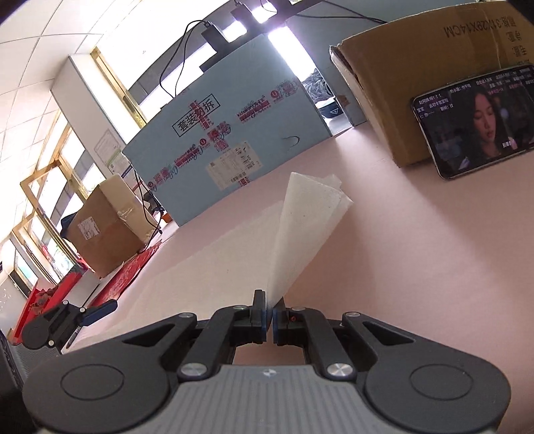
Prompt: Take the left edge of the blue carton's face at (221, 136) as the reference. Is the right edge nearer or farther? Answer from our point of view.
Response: nearer

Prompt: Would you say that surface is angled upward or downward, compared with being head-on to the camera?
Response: down

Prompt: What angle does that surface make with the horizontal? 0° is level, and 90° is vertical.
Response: 89°

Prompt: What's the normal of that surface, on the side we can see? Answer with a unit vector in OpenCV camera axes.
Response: x=-0.15, y=0.46, z=-0.88

